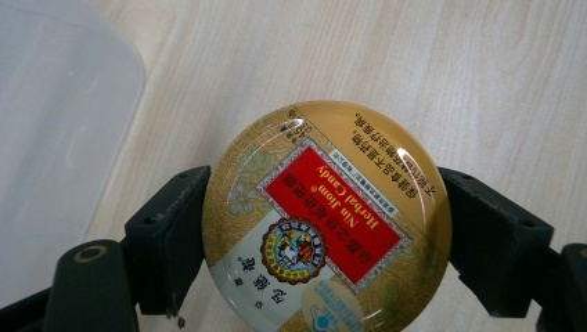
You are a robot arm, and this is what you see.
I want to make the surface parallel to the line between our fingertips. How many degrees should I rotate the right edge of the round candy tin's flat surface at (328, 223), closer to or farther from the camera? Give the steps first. Normal (right, down, forward): x=-0.04, y=-0.02, z=-1.00
Line between the fingertips: x=1.00, y=0.00, z=0.00
Result: Turn it farther from the camera by 2 degrees.
